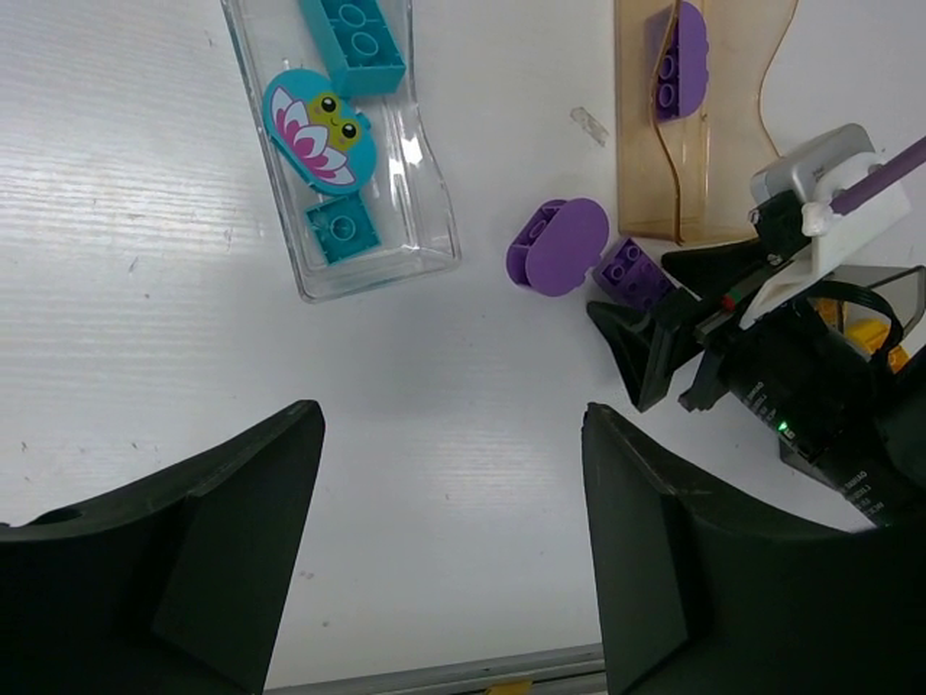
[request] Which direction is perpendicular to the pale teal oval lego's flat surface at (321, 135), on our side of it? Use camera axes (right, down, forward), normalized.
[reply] x=0.33, y=0.21, z=-0.92
